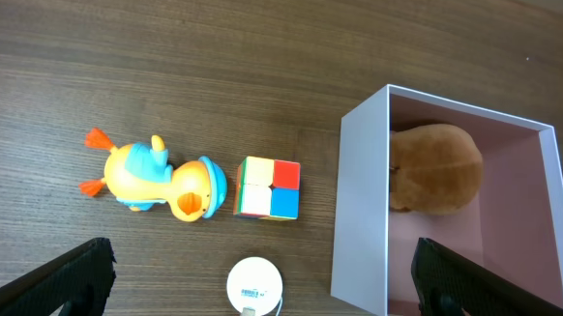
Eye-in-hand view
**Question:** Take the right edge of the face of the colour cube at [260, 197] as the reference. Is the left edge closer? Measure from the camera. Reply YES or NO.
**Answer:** YES

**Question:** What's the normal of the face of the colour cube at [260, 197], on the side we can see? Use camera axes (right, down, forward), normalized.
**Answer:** [0.27, -0.22, -0.94]

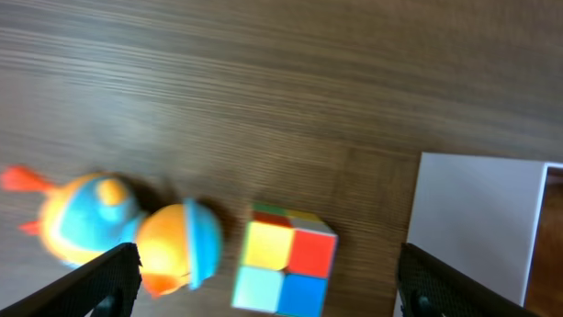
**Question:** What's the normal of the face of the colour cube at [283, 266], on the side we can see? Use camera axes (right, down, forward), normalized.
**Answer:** [0.11, 0.05, -0.99]

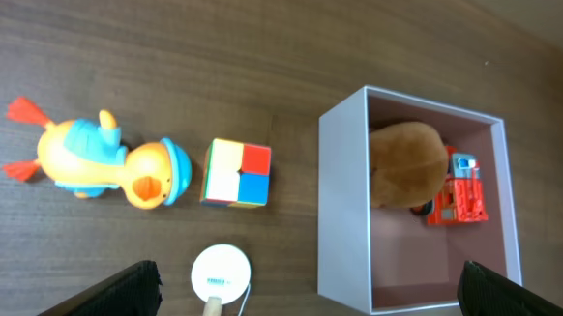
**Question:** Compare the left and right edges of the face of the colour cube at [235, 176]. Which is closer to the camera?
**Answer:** Left

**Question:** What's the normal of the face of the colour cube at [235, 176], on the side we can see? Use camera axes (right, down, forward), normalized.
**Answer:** [0.32, -0.20, -0.93]

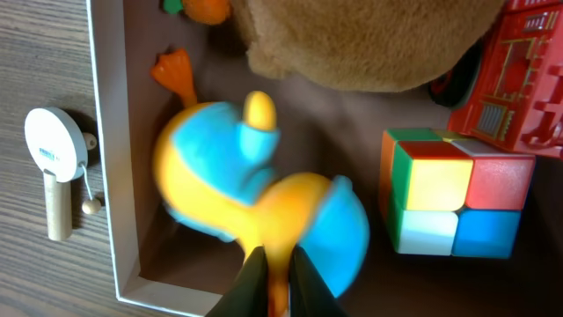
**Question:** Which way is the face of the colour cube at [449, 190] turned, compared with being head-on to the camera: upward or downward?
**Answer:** Down

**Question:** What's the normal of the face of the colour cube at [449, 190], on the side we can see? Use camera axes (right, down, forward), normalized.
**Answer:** [-0.13, 0.34, -0.93]

